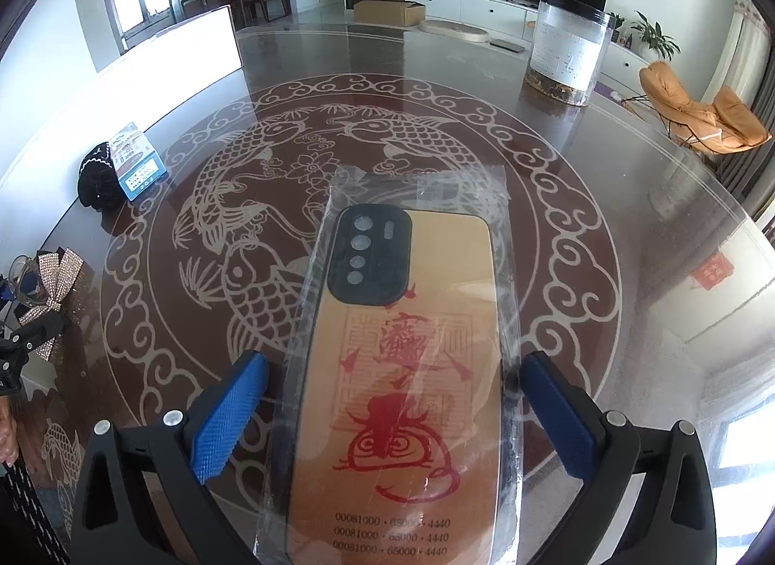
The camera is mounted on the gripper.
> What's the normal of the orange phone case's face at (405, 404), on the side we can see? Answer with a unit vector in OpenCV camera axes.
(0.01, -0.48, -0.87)
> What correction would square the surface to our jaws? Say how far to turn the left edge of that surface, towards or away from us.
turn it away from us by 1°
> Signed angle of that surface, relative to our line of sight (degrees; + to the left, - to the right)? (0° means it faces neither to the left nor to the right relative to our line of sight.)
-4
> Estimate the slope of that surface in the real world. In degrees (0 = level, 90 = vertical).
2°
